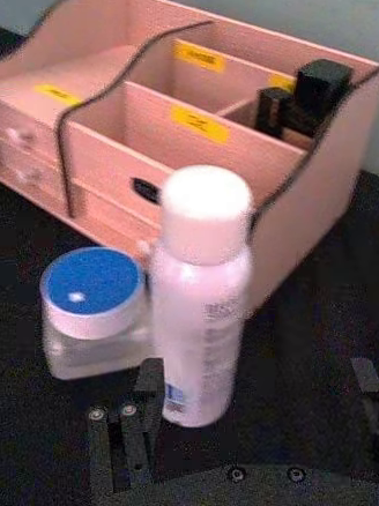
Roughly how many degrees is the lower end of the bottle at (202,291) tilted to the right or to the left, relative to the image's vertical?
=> 2° to the left
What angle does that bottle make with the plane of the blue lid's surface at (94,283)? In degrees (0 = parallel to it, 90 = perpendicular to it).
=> 85°
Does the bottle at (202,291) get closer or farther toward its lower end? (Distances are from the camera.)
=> farther
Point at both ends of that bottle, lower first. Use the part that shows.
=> (198,426) and (206,165)
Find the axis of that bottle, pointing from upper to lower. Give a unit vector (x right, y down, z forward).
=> [0.00, 0.80, 0.60]
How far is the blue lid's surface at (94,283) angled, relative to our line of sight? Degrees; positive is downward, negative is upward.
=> -45
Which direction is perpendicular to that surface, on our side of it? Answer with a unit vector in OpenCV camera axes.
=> [0.02, -0.75, -0.66]
